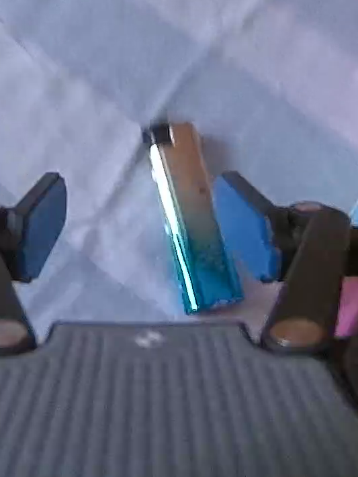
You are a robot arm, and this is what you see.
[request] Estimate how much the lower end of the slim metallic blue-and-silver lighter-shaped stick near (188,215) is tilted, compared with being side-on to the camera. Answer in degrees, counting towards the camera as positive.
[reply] 15
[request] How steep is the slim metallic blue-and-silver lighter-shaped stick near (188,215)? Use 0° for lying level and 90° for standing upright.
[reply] 0 deg
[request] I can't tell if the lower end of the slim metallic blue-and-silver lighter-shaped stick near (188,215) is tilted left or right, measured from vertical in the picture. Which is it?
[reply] right
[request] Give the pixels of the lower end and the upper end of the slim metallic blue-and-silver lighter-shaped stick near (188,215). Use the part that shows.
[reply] (209,311) and (167,119)
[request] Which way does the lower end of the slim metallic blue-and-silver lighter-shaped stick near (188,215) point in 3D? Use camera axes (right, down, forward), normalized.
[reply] [0.20, 0.96, -0.20]
